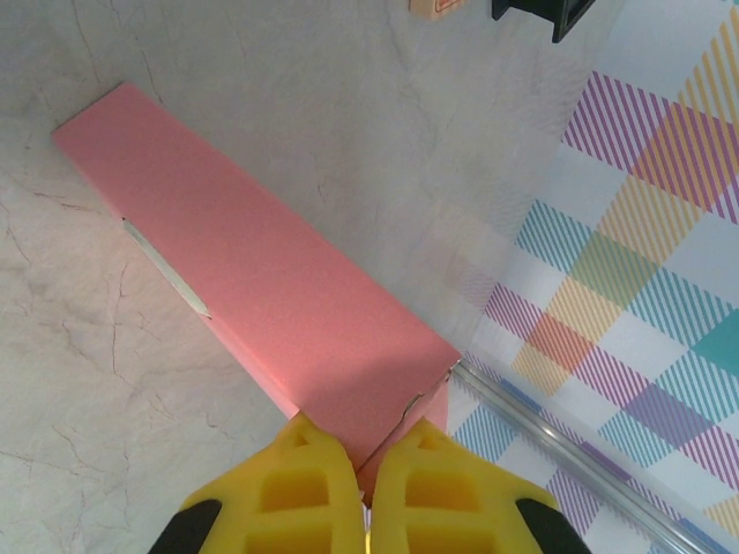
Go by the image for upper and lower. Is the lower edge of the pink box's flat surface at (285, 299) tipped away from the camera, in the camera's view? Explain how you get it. Normal (right, down, forward): (-0.02, -0.50, -0.87)
Result: no
